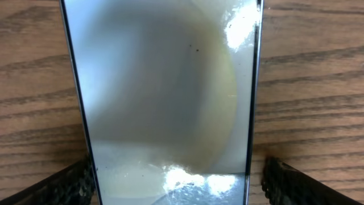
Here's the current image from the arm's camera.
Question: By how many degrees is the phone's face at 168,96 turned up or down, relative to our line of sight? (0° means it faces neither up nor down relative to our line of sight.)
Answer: Down by 13°

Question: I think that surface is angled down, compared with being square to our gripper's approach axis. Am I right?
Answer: No

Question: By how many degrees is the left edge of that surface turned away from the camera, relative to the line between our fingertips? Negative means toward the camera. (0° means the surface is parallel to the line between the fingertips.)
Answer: 1

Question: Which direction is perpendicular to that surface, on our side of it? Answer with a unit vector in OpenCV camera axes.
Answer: x=-0.01, y=0.26, z=-0.97

